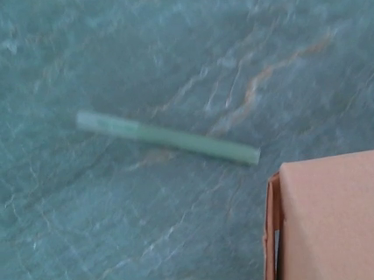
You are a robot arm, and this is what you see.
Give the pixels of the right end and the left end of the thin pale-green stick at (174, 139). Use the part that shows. (259, 157) and (76, 117)
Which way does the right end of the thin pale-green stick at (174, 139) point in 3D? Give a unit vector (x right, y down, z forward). [0.96, 0.20, -0.20]
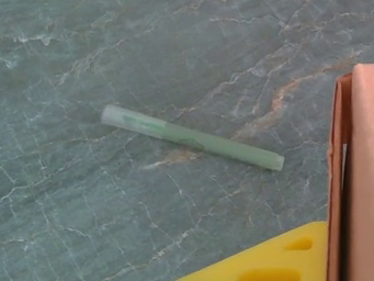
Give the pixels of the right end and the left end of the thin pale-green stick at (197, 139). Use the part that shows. (283, 164) and (102, 112)
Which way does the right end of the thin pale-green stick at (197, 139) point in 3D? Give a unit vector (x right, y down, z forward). [0.95, 0.30, -0.12]
